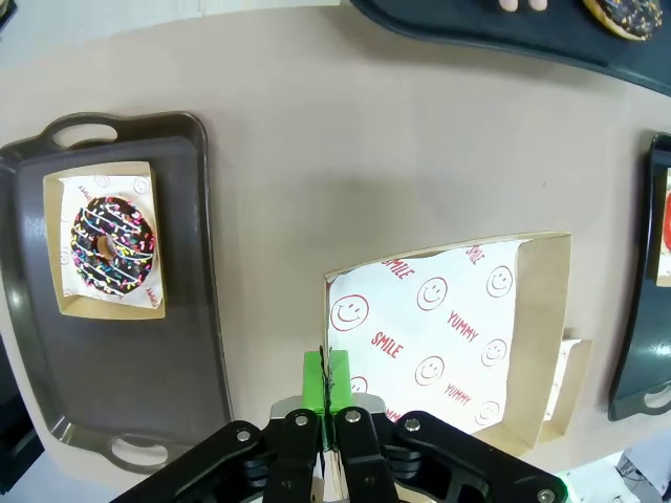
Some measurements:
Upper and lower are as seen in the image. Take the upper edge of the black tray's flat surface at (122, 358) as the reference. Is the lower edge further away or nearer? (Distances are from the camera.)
further away
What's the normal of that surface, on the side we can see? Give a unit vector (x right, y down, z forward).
(0.02, 0.19, -0.98)
